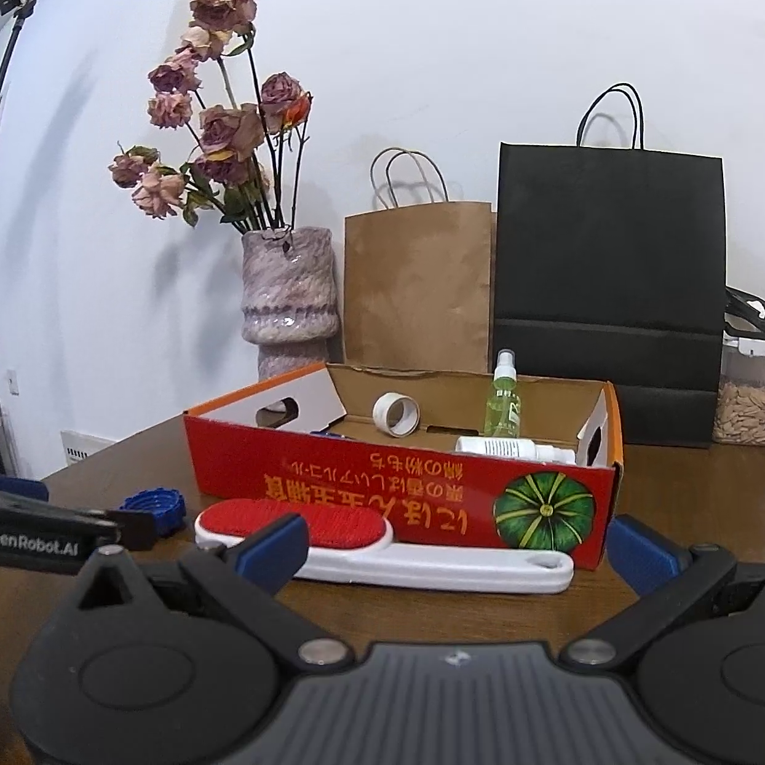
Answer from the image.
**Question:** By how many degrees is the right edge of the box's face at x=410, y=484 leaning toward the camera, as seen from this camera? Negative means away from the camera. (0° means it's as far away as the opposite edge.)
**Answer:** 24

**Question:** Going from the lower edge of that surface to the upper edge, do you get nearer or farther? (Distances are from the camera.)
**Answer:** nearer

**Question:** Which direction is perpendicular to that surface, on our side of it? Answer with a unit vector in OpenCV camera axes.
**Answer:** [-0.43, 0.26, -0.87]

